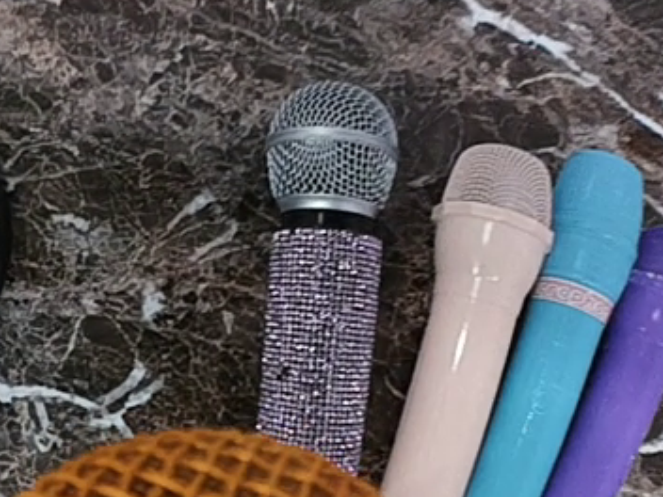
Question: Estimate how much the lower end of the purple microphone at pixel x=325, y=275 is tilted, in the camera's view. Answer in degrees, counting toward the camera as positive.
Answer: 3

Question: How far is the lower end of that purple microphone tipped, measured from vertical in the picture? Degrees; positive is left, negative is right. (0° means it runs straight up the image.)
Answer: 4

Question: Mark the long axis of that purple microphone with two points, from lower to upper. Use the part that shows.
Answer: x=308, y=467 and x=334, y=83

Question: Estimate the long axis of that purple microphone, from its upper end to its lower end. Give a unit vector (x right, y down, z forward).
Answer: [-0.07, 0.99, -0.09]

